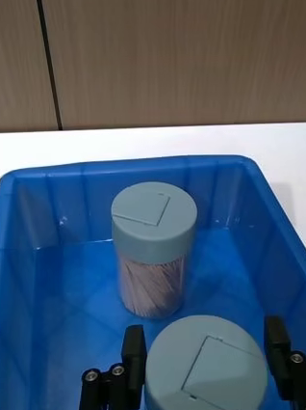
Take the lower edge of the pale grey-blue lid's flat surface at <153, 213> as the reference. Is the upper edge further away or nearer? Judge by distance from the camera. Further away
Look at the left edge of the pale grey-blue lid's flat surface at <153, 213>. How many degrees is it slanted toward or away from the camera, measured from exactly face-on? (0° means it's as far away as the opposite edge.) 4° toward the camera
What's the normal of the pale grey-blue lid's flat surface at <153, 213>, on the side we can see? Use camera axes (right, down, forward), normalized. [0.05, -0.73, -0.68]
